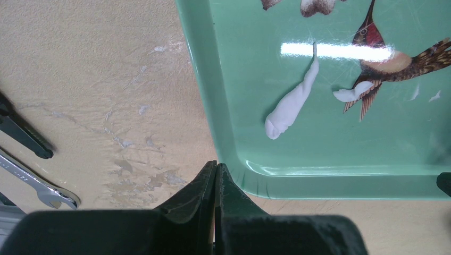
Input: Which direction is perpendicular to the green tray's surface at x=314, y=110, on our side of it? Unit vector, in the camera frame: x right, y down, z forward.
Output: [-0.12, 0.66, -0.74]
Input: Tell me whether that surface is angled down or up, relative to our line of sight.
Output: down
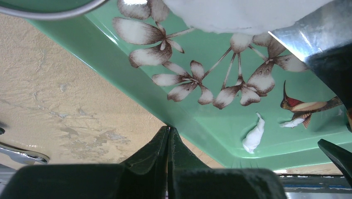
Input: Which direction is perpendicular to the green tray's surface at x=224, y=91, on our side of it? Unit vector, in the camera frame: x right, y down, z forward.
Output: [-0.04, 0.79, -0.61]
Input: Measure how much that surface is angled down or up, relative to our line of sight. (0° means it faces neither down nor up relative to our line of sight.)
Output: down by 51°
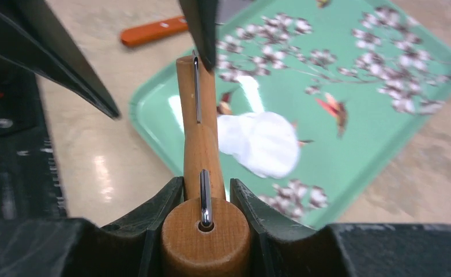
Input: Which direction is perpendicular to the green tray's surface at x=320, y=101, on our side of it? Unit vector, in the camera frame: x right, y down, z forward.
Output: [0.10, -0.28, -0.95]
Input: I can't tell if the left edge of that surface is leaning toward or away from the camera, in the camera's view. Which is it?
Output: toward
